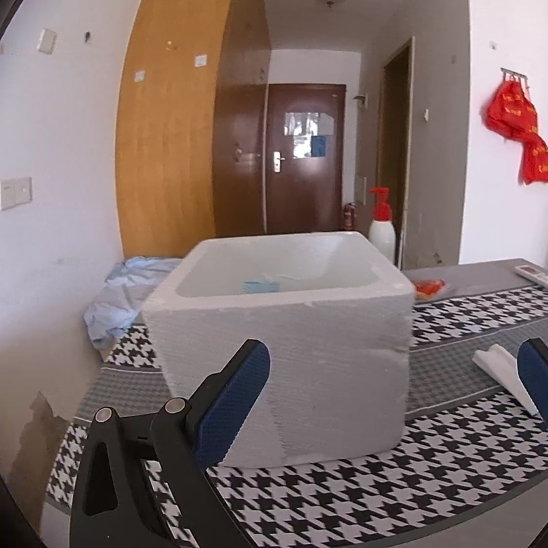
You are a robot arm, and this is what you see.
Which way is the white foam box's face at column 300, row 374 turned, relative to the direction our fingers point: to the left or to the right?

Right.

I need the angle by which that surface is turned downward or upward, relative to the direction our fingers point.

Down by 2°.

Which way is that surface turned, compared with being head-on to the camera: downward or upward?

Down.

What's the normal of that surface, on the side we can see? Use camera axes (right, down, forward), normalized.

[-0.04, 0.34, -0.94]

